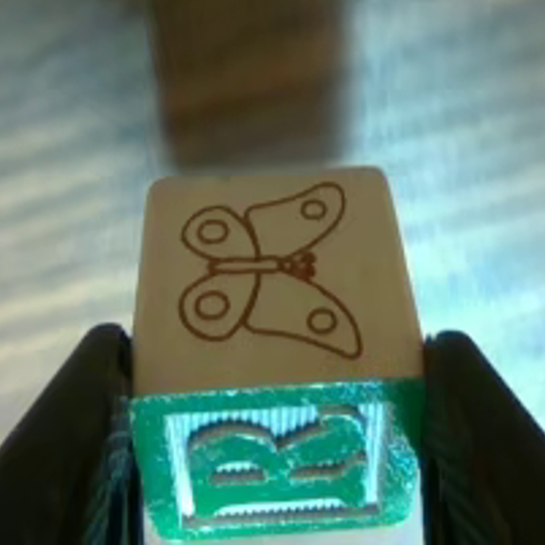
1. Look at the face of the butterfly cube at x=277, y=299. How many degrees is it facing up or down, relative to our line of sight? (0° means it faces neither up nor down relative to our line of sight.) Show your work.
Normal (right, down, forward): (-0.05, -0.65, -0.76)
Result: up by 39°
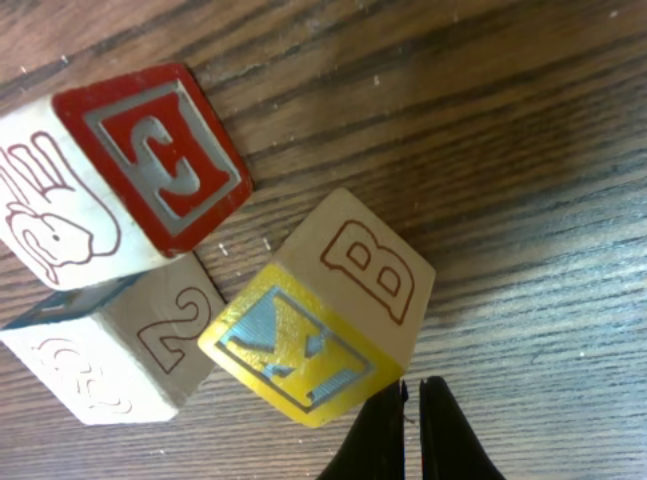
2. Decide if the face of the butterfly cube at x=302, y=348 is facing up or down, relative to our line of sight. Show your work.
Normal (right, down, forward): (-0.32, 0.43, -0.85)
Result: down
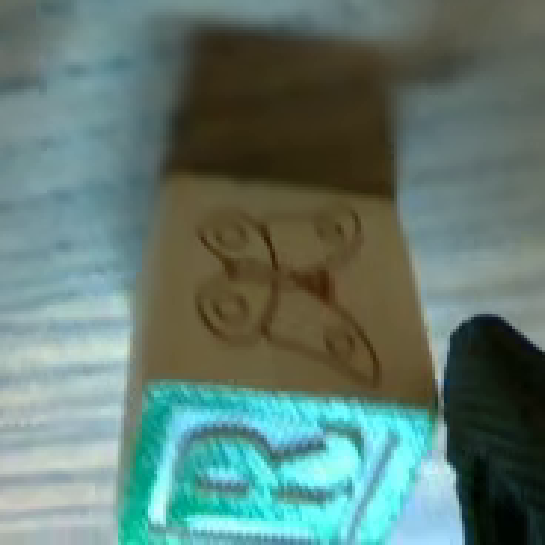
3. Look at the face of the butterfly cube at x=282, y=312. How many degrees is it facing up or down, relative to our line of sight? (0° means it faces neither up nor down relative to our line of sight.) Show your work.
Normal (right, down, forward): (0.17, -0.66, -0.73)
Result: up by 40°
